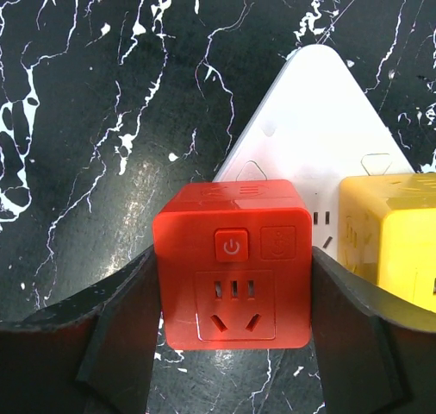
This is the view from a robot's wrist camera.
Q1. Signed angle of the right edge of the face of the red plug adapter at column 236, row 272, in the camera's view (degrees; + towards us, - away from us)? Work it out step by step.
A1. Normal (right, down, forward): [-0.08, 0.24, -0.97]
Result: 1

